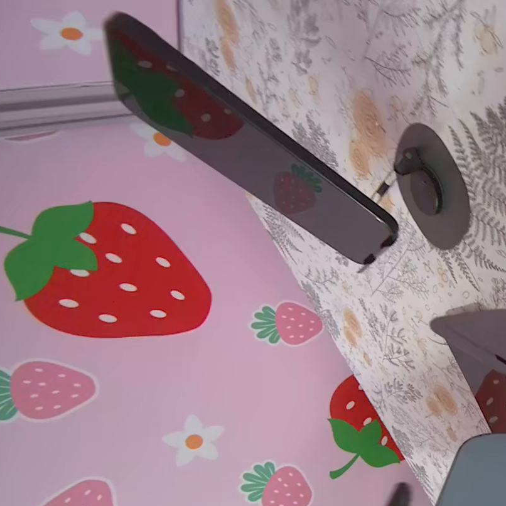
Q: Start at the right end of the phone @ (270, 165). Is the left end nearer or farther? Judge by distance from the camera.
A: farther
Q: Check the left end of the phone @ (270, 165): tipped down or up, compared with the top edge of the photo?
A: up
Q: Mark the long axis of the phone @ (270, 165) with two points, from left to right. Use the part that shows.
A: (95, 38) and (388, 250)
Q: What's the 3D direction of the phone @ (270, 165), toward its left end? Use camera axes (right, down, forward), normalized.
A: (-0.85, -0.53, 0.09)
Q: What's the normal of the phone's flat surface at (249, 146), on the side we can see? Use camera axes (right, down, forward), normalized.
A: (-0.51, 0.77, -0.37)
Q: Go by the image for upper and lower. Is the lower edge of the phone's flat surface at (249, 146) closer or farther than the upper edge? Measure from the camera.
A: farther
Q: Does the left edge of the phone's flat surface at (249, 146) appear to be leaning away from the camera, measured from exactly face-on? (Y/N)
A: Y
